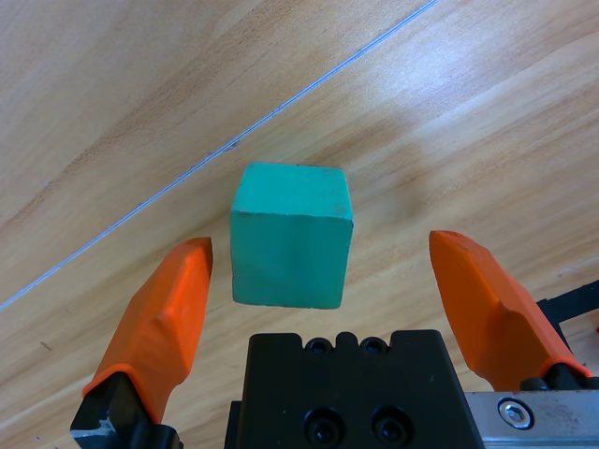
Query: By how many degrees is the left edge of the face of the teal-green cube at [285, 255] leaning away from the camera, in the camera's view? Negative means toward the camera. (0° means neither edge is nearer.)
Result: 3
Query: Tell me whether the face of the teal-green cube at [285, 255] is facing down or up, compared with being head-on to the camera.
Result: Down.
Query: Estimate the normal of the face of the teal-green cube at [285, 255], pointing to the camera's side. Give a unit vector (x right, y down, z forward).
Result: [-0.02, 0.51, -0.86]
